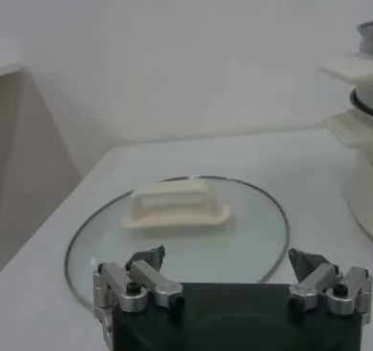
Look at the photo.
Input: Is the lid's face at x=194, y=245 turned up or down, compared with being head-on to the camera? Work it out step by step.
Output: Normal (right, down, forward): x=-0.17, y=-0.86, z=-0.48
Result: Up.
